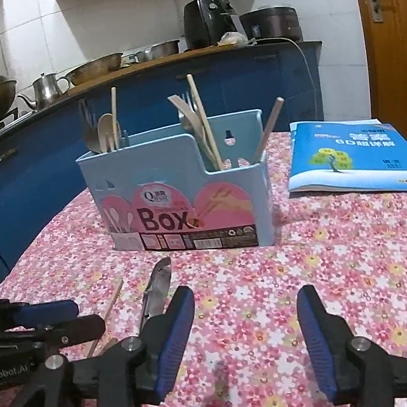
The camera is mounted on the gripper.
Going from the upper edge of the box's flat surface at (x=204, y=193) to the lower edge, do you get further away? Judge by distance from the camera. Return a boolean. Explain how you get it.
Normal (right, down, forward): (-0.21, 0.47, -0.86)
Result: true
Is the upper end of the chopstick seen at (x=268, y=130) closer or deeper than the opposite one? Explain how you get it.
Ends: upper (x=281, y=97); lower (x=254, y=163)
Axis, lower to upper (right, down, forward): (0.13, -0.60, -0.79)
Result: closer
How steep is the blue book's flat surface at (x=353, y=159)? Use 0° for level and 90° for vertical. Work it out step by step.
Normal (right, down, forward): (-0.20, -0.86, -0.48)
Up: (-0.27, -0.84, -0.47)
Result: 4°
